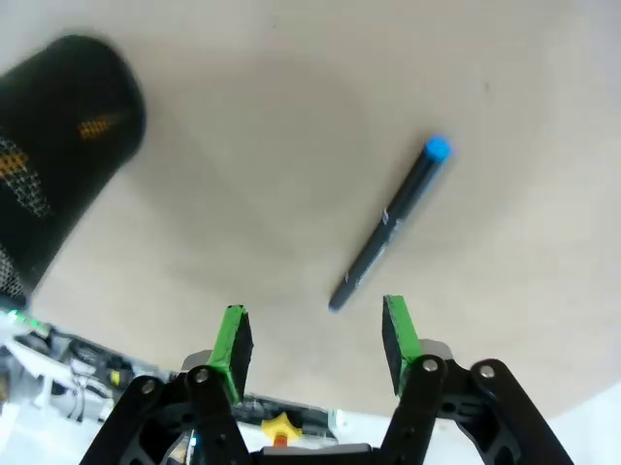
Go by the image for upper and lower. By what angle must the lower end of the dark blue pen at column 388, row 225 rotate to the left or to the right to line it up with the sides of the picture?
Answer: Turn it 33 degrees right.
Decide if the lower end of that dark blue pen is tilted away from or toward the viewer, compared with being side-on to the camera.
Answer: Away.
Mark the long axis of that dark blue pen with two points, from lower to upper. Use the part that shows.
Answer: column 331, row 310 and column 443, row 139
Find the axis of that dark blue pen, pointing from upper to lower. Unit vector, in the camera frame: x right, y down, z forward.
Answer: x=-0.30, y=0.65, z=0.70
